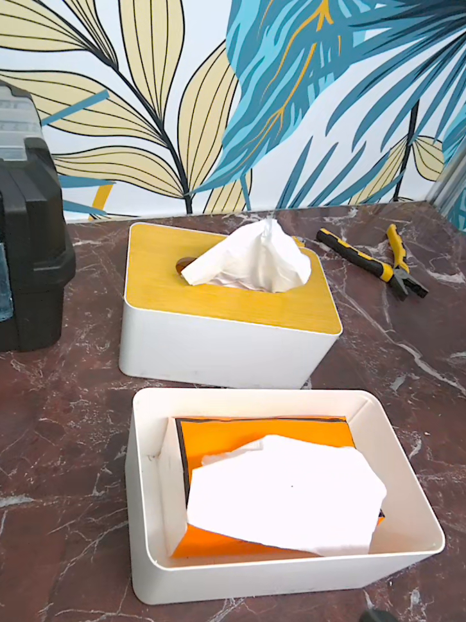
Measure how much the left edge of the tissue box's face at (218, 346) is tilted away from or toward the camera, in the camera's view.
8° toward

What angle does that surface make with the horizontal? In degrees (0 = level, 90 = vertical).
88°

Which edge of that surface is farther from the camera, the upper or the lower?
Lower

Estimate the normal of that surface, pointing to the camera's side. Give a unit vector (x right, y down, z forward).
[0.11, 0.71, -0.70]

